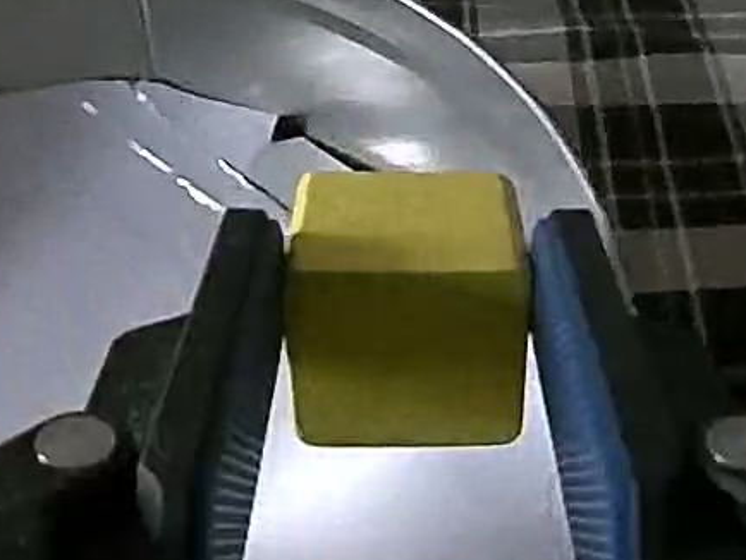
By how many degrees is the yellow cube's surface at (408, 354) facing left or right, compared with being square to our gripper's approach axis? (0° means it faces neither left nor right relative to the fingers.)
2 degrees left
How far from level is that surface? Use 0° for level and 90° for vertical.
71 degrees
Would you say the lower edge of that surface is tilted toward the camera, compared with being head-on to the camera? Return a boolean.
False
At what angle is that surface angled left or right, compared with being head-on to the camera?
1 degree left
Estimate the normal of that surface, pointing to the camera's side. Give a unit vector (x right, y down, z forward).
(-0.05, 0.49, -0.87)
